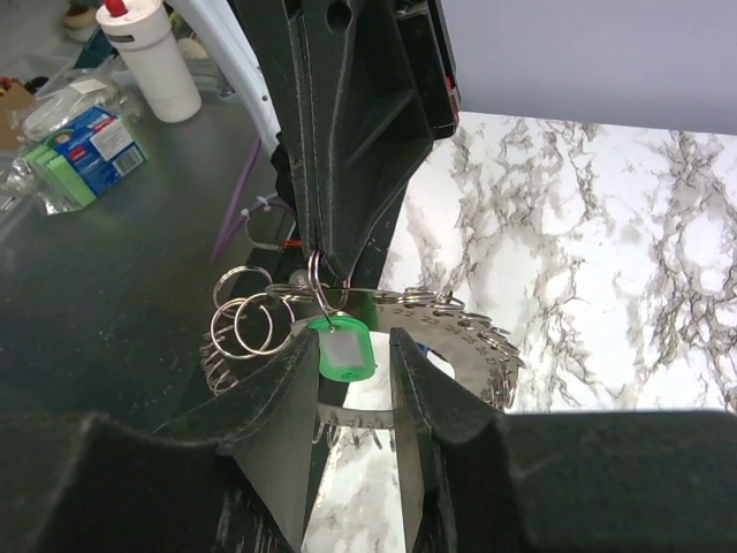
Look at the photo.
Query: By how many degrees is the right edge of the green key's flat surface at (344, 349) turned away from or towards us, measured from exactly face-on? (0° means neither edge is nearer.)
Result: 3° towards.
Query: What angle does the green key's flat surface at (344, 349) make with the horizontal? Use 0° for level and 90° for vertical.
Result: 72°.
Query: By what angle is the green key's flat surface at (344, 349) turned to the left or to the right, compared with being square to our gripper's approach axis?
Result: 0°.
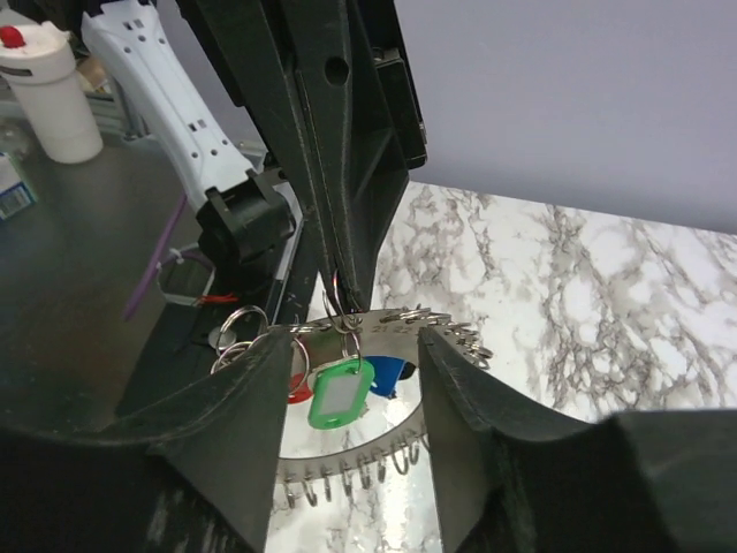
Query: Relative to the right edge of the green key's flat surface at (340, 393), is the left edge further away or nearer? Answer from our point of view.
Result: Nearer.
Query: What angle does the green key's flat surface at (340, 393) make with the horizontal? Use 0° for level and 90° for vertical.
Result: 77°.
